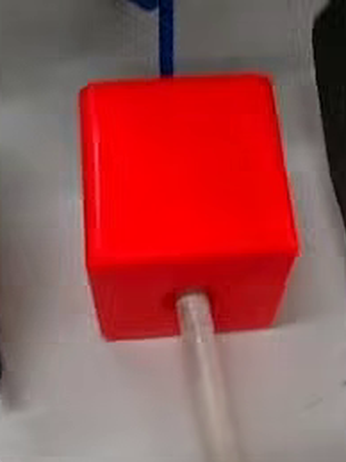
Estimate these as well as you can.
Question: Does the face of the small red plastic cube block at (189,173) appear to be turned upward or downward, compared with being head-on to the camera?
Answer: Upward.

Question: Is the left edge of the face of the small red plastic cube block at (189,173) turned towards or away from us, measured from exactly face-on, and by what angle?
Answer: 1° towards us.

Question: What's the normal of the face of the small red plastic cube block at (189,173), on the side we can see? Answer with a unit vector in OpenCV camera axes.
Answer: (0.00, -0.49, -0.87)

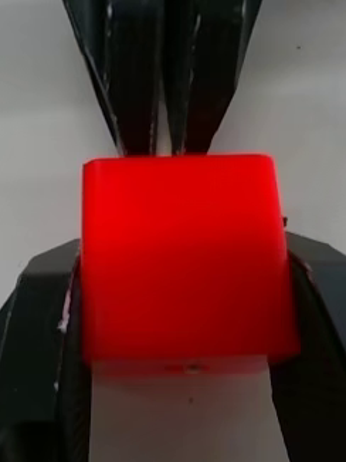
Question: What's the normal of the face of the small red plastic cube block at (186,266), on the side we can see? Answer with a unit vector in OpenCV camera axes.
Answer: (0.05, -0.32, -0.95)

